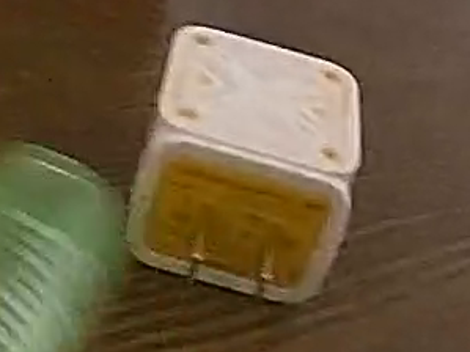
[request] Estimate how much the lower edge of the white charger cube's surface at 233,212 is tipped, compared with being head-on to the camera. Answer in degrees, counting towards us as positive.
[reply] -37
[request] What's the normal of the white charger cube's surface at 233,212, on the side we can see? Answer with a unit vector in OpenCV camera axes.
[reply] (-0.06, 0.57, -0.82)
